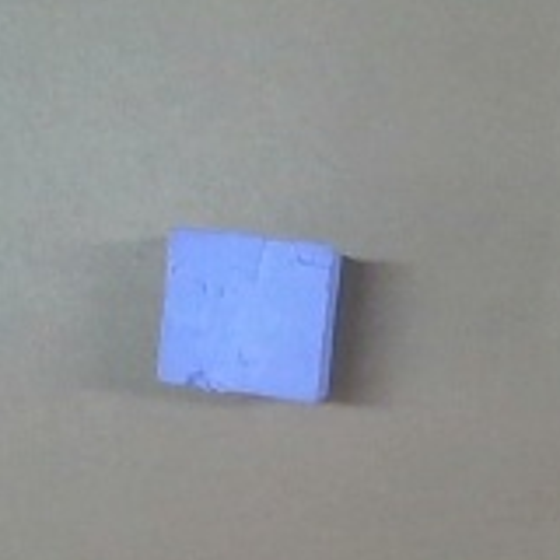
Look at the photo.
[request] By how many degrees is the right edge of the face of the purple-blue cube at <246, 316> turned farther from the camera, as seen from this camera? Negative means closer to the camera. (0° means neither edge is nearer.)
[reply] -2
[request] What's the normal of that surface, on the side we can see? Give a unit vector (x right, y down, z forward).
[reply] x=-0.01, y=-0.02, z=-1.00
